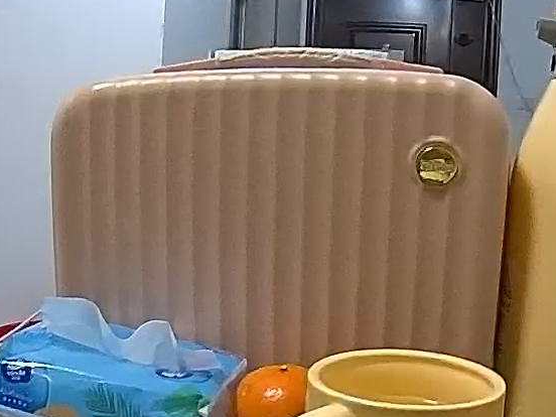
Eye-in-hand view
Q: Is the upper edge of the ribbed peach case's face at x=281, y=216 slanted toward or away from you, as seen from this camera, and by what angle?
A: Toward me by 4°.
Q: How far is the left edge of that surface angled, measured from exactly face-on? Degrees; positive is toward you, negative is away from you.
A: -10
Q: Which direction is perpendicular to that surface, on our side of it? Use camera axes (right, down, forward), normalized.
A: x=-0.19, y=0.06, z=-0.98
